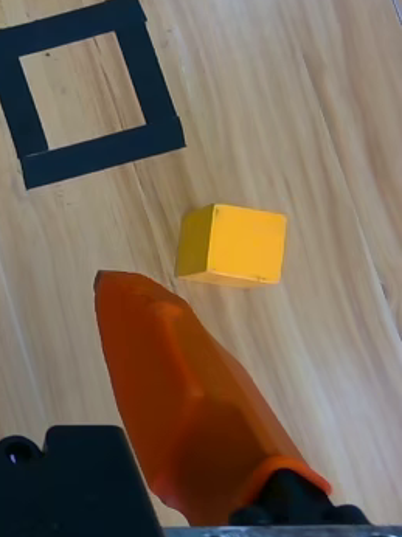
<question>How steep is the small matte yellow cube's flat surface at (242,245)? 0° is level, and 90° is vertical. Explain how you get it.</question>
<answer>Normal (right, down, forward): [0.45, -0.09, -0.89]
Up: [0.43, -0.07, -0.90]
Result: 1°</answer>
